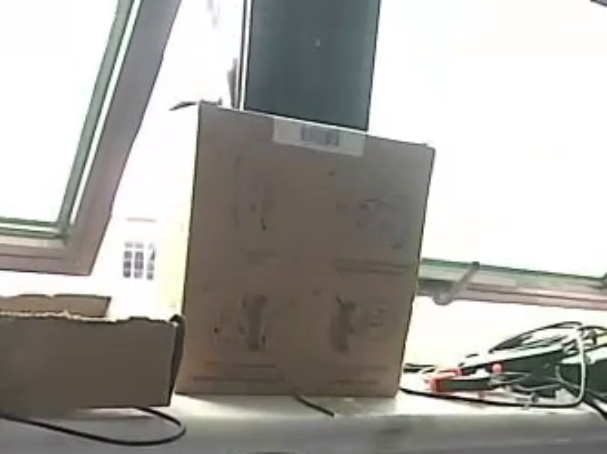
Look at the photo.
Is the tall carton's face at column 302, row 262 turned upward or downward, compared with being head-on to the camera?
Down.

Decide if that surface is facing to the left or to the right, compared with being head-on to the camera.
Right.

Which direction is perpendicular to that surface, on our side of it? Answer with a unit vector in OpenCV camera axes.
x=0.48, y=0.10, z=-0.87

